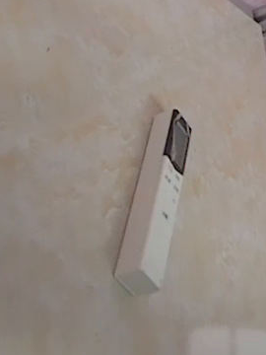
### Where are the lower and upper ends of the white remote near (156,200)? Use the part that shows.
(134,294) and (177,111)

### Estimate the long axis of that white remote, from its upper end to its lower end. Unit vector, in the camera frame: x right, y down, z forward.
x=-0.21, y=0.77, z=-0.60

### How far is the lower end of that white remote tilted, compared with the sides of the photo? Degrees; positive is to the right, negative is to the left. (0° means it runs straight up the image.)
-13

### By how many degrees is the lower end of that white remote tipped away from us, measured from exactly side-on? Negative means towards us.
-37

